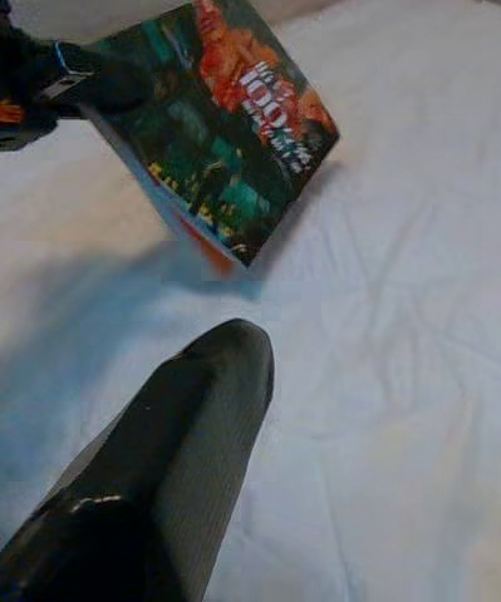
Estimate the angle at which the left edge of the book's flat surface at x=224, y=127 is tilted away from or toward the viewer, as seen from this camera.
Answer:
Toward the viewer by 38 deg
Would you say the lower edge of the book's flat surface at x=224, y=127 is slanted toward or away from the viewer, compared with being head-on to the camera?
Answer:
Toward the viewer
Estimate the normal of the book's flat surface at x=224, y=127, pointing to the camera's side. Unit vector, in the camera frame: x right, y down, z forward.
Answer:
(0.59, -0.17, -0.79)
